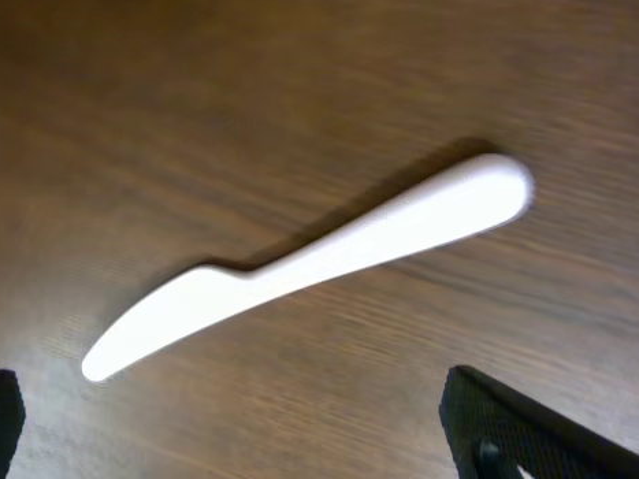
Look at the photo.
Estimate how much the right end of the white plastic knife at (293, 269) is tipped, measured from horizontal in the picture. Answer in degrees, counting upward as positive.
22

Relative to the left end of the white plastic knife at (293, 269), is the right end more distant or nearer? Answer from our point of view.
nearer

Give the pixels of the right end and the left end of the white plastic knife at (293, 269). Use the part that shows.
(530, 175) and (76, 354)

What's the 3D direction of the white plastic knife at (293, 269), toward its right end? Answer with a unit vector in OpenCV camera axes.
(0.92, -0.38, -0.13)

